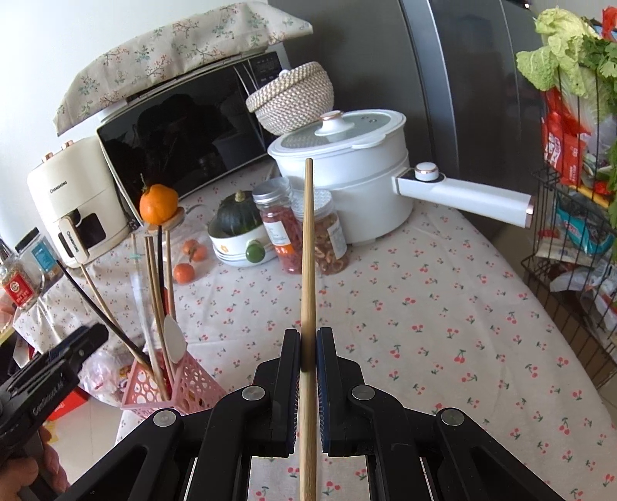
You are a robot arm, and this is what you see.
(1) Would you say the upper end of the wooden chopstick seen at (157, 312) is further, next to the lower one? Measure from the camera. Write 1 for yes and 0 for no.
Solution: 0
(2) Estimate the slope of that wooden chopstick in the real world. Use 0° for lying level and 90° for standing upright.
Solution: 60°
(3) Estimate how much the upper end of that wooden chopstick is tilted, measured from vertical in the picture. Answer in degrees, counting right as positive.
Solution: -9
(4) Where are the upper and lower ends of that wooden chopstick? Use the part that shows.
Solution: (149, 236) and (173, 388)
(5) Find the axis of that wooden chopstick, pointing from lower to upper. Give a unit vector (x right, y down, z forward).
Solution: (0.03, -0.98, -0.18)
